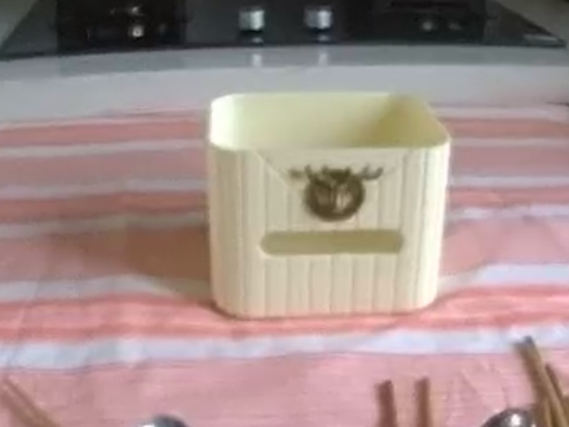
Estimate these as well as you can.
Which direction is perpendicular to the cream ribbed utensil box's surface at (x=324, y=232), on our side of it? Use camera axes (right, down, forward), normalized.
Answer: x=0.06, y=0.42, z=-0.90
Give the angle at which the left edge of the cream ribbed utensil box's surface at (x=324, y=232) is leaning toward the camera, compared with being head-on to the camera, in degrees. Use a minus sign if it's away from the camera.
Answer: 7
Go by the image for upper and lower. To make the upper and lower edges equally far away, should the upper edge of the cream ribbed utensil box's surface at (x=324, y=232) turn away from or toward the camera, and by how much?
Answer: turn it 26 deg away from the camera
